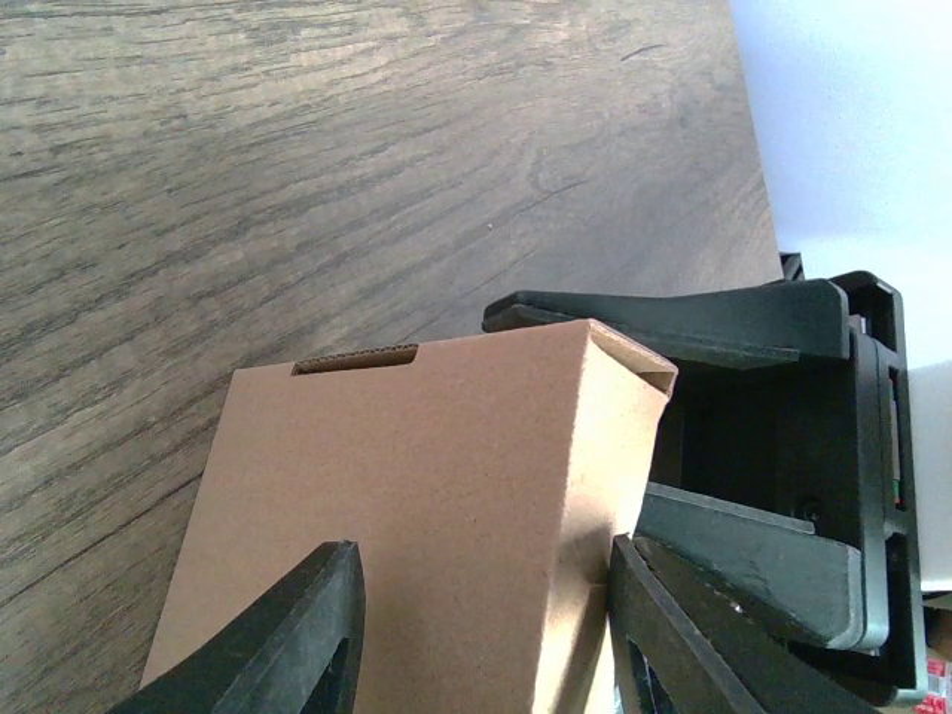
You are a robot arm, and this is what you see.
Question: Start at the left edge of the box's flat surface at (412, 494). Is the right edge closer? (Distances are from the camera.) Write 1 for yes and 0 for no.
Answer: 1

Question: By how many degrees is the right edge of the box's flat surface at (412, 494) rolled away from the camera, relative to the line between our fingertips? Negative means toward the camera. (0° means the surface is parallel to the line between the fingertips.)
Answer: -40

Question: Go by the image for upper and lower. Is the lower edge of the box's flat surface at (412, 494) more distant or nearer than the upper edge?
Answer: Nearer.

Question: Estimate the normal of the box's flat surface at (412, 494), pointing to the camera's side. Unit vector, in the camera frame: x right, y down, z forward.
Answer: (-0.66, -0.32, -0.68)

